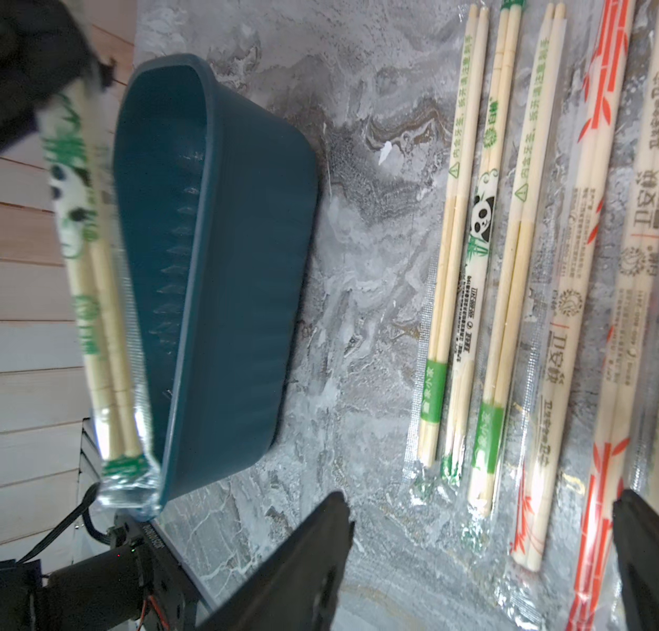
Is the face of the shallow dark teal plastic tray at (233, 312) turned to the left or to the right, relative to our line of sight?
Right.
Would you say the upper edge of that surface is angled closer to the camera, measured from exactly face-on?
Yes.
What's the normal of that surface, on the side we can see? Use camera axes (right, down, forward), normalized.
[0.70, 0.25, -0.67]
